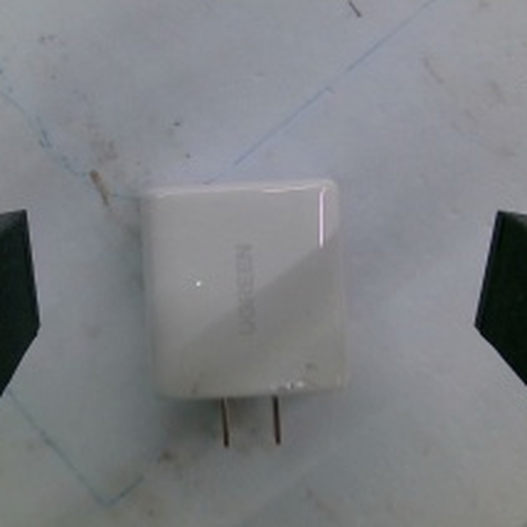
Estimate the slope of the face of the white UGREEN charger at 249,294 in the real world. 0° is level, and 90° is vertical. 1 deg
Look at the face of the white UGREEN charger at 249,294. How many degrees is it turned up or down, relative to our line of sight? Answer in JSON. {"direction": "down", "degrees": 6}
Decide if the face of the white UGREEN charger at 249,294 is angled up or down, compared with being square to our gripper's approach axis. up
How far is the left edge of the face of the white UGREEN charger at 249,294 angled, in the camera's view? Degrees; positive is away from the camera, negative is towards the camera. -3
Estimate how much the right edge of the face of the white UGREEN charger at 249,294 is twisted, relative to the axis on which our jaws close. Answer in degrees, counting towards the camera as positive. 1
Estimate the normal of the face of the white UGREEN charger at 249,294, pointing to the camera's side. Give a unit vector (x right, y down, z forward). (0.08, 0.04, -1.00)
